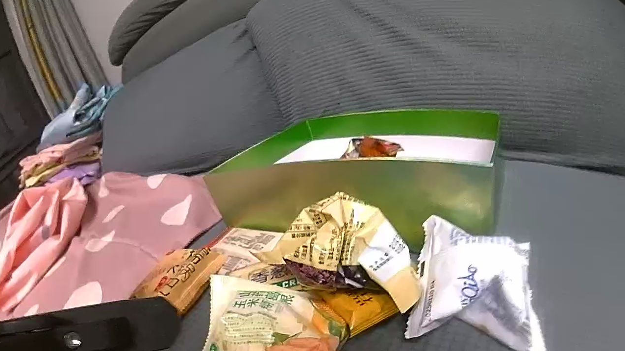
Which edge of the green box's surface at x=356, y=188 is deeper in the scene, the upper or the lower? lower
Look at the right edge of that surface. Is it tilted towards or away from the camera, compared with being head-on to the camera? towards
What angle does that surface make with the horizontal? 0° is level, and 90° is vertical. 89 degrees
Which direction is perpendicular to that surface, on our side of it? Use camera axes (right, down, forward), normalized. [-0.53, 0.41, -0.74]
